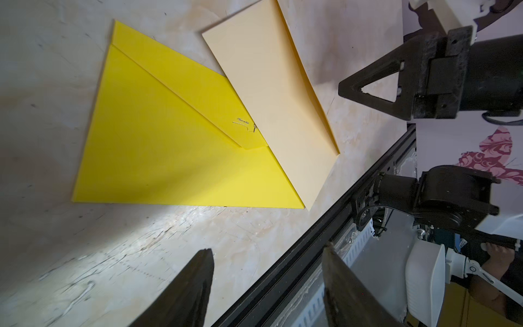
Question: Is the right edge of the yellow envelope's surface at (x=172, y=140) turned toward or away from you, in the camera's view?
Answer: away from me

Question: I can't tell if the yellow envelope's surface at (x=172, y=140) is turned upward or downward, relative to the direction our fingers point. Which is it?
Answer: upward

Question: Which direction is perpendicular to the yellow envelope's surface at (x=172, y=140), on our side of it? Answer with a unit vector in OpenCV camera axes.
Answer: x=0.62, y=0.09, z=-0.78

